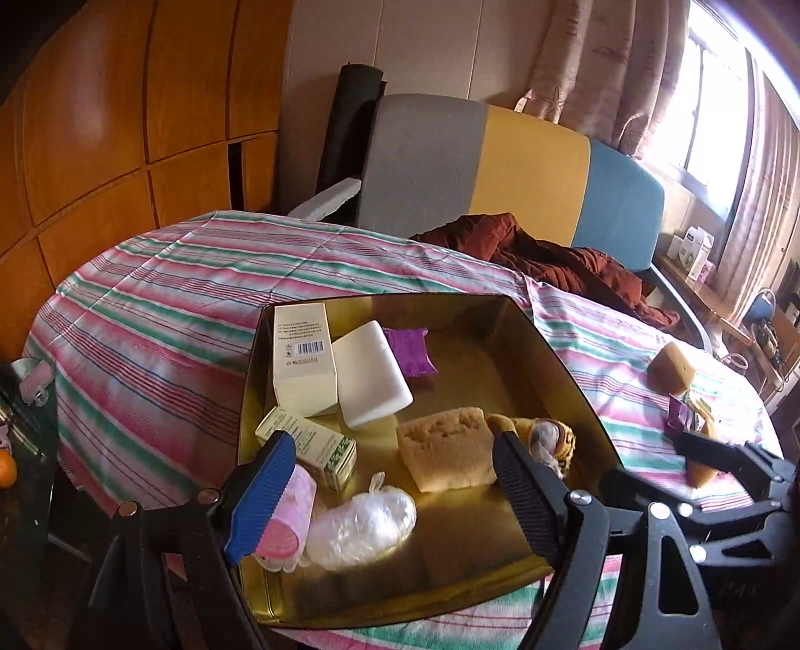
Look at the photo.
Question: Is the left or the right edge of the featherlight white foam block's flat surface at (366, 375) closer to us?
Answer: right

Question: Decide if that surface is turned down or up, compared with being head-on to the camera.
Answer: up

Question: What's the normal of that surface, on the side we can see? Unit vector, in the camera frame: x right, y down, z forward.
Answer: (-0.33, -0.64, -0.70)

